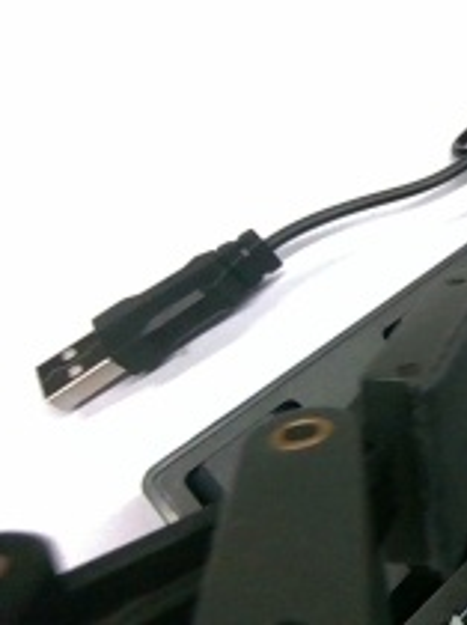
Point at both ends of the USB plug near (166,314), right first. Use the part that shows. (270,246) and (41,396)
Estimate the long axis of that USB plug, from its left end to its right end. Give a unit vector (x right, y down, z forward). (0.78, -0.62, -0.02)
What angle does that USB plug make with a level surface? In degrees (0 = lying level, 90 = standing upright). 6°
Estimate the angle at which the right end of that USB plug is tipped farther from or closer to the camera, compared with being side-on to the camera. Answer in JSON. {"direction": "closer", "degrees": 5}
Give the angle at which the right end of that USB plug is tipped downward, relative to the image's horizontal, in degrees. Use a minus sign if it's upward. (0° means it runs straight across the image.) -33
